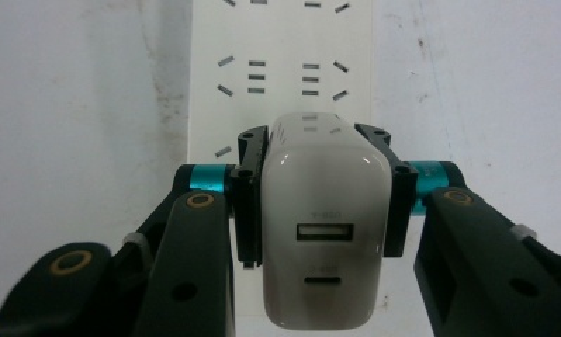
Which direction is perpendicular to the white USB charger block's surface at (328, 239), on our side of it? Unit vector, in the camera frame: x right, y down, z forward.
(-0.02, 0.29, -0.96)
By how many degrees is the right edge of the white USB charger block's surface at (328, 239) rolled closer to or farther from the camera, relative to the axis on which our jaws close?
0 deg
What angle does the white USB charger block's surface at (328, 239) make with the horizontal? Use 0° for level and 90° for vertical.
18 deg
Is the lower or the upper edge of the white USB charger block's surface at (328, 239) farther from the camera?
lower
